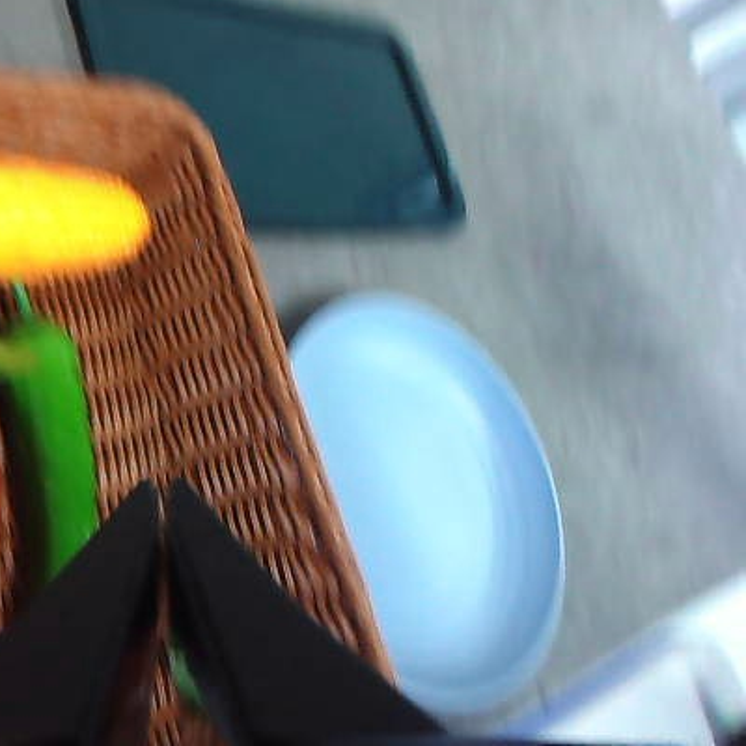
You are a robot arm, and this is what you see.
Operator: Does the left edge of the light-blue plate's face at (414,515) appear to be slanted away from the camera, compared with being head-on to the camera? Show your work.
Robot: Normal (right, down, forward): (0.69, -0.29, -0.66)
Result: no
